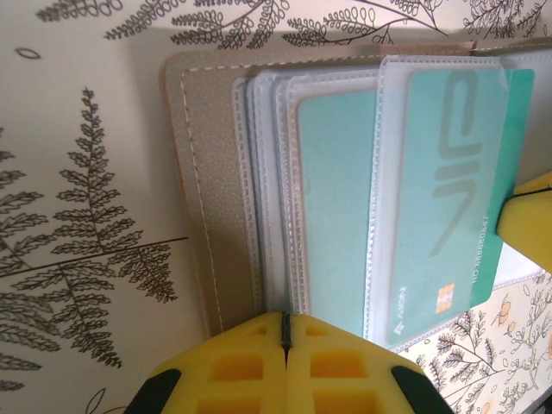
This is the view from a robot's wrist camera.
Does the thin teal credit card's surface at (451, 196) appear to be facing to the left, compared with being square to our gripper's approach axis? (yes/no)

No

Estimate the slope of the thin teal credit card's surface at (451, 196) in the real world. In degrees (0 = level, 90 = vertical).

4°

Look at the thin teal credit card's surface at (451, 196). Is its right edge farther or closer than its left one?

Farther

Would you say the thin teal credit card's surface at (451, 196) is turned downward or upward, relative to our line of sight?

Downward

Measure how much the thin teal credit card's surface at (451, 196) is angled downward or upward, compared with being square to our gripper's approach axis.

Upward by 7°

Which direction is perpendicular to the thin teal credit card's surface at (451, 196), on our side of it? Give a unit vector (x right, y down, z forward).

(0.45, 0.28, -0.85)

